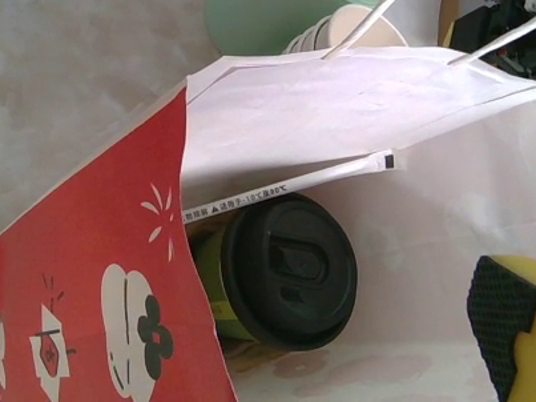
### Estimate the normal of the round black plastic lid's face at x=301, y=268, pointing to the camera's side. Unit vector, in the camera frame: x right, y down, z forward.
(0.52, -0.28, -0.81)

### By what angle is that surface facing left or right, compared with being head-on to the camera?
35° right.

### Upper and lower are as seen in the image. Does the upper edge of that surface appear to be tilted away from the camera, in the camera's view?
Yes.

